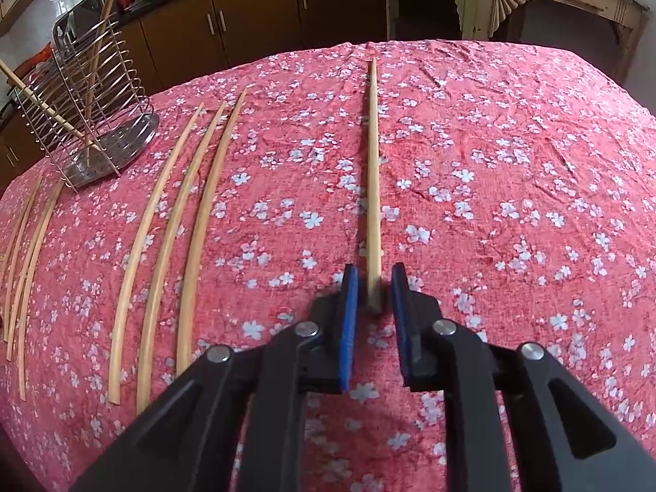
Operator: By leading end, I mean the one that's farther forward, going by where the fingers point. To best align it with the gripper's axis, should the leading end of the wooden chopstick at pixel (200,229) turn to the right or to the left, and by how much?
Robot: Turn it right by 12 deg
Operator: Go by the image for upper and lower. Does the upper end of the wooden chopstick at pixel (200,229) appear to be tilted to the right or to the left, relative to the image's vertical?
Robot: Right
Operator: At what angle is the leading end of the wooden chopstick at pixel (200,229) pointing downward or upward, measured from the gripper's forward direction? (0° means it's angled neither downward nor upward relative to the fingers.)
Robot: Up by 36 deg
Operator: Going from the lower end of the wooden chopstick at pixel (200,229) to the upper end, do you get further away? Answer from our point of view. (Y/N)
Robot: Y
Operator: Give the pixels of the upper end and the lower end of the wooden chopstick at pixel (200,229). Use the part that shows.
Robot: (245,88) and (183,375)
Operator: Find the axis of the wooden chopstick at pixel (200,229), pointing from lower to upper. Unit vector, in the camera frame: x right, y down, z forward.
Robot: [-0.07, -0.84, 0.53]
